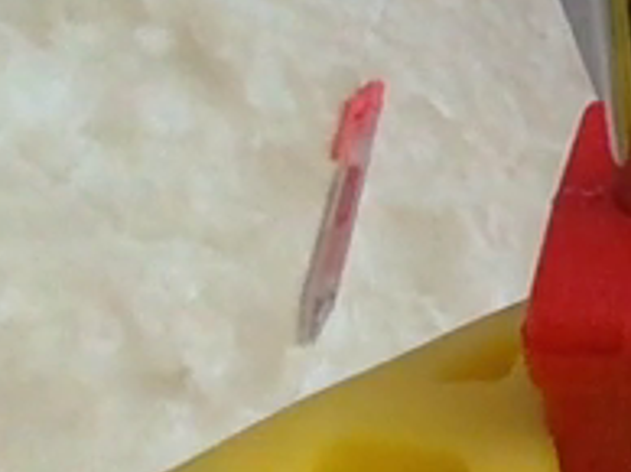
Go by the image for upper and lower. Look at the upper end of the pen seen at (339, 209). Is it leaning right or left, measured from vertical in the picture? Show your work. Ends: upper (367, 80); lower (309, 344)
Result: Right.
